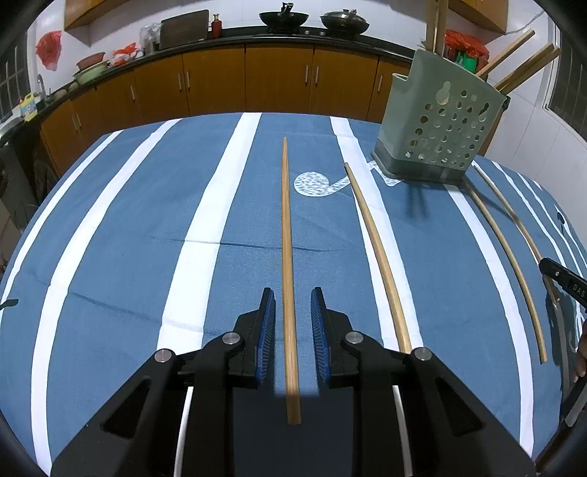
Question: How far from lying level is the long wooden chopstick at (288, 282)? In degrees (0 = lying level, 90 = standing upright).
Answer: 1 degree.

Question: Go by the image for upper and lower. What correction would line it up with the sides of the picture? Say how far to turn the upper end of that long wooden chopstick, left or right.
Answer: Turn it right by 2 degrees.

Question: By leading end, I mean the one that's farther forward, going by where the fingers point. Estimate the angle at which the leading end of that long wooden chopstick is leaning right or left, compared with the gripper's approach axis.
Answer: Left by 2 degrees.

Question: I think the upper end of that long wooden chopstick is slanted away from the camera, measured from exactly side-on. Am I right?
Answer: Yes.

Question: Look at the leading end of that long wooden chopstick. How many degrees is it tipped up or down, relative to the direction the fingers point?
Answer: Up by 35 degrees.

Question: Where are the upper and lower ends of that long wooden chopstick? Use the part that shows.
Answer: (284, 137) and (293, 424)

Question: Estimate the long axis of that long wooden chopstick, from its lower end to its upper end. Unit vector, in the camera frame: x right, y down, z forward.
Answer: (-0.04, -0.78, 0.63)

